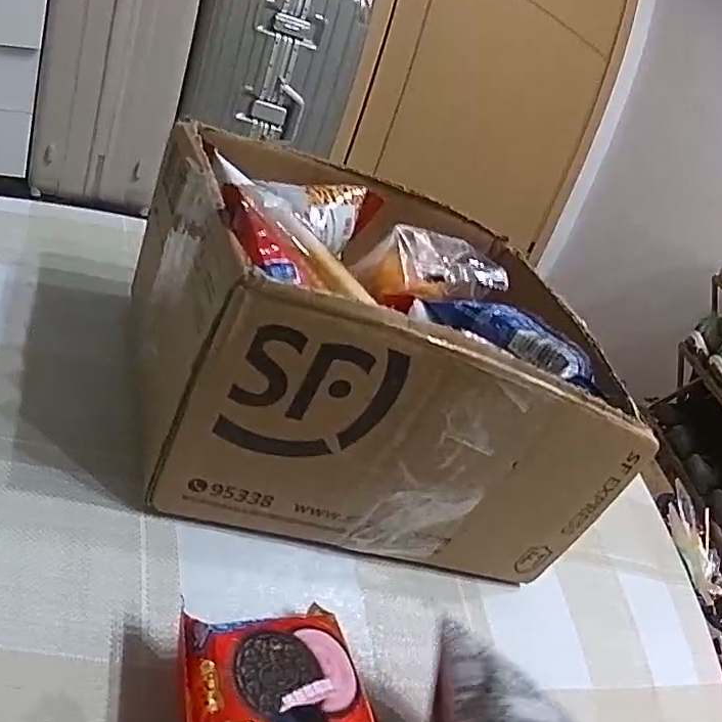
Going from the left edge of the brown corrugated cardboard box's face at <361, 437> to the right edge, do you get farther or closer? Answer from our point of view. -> Farther.
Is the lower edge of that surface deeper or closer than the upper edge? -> Deeper.
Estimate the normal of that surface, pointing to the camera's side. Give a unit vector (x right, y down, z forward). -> [0.26, 0.57, -0.78]
